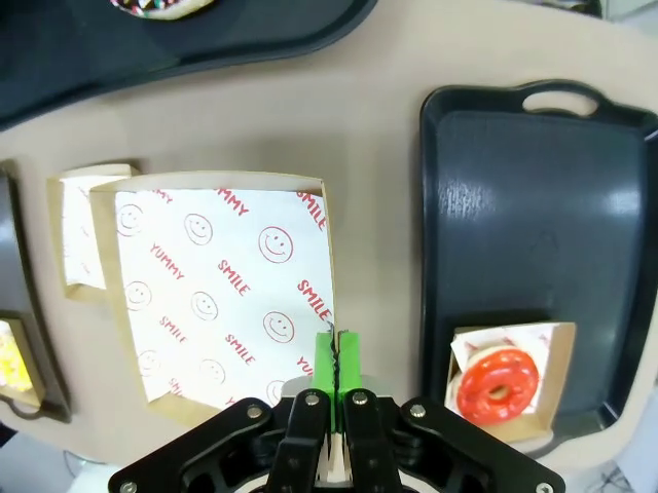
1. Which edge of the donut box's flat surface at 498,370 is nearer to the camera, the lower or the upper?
upper
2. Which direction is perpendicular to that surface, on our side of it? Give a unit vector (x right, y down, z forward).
x=-0.02, y=0.15, z=-0.99
